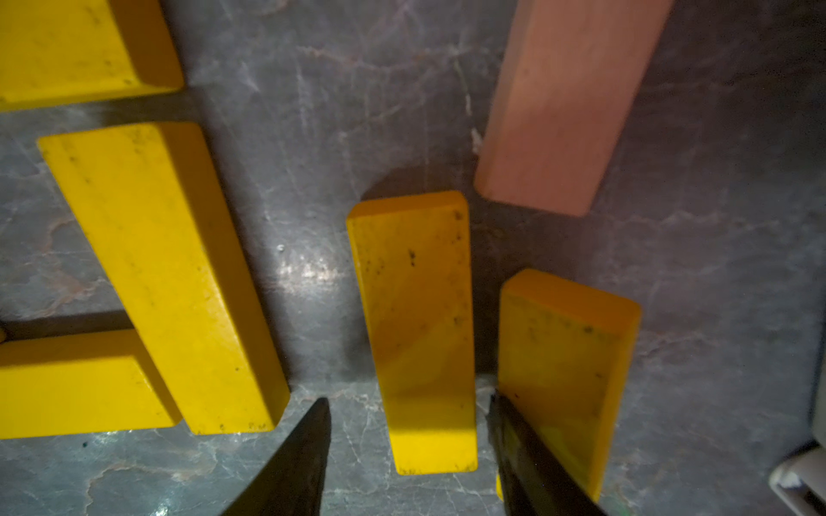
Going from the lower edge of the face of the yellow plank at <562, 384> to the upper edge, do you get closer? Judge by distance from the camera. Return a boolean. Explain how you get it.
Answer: Normal (right, down, forward): [-0.74, 0.30, -0.60]
Result: true
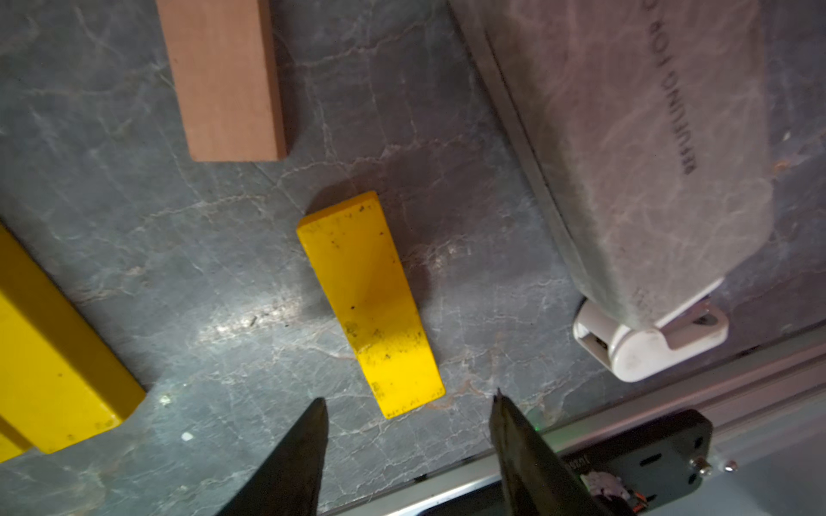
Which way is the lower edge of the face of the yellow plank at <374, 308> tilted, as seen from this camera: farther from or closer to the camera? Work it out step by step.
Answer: Normal (right, down, forward): [0.17, 0.35, -0.92]
Result: farther from the camera
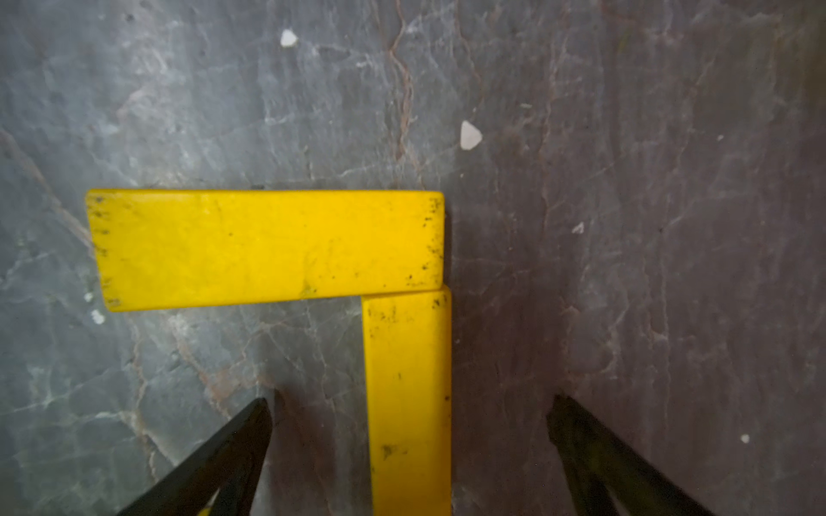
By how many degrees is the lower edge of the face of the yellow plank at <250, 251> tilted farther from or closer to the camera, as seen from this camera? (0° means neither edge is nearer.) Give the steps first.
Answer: Normal (right, down, forward): [0.27, 0.21, -0.94]
Result: 11° farther from the camera
